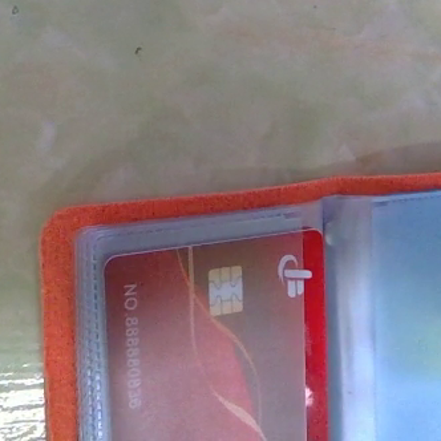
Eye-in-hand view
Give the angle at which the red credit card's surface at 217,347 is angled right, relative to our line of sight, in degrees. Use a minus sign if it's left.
26

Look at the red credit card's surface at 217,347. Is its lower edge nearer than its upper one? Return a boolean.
False

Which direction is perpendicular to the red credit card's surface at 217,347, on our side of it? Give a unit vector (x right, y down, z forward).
x=0.40, y=0.20, z=-0.89

